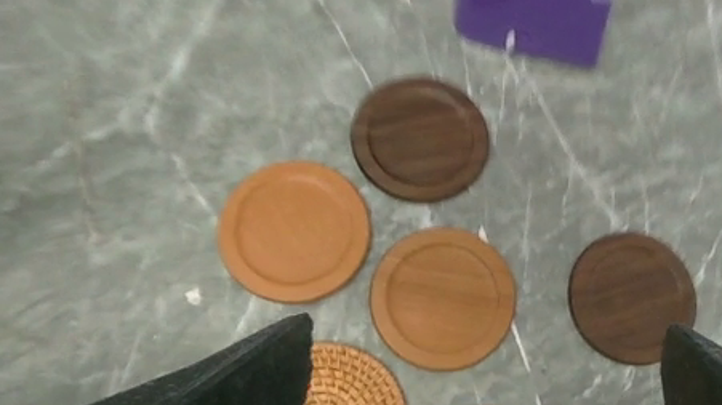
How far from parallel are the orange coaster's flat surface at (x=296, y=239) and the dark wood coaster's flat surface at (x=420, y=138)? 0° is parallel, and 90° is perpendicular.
1 degree.
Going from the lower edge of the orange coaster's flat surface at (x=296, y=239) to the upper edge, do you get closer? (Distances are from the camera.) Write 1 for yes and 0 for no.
0
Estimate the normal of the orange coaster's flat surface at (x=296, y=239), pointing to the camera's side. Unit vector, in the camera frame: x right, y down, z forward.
(-0.04, -0.32, -0.95)
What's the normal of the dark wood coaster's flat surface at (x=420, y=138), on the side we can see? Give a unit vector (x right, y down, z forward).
(-0.03, -0.34, -0.94)
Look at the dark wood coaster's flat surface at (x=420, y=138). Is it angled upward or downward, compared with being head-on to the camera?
Up.
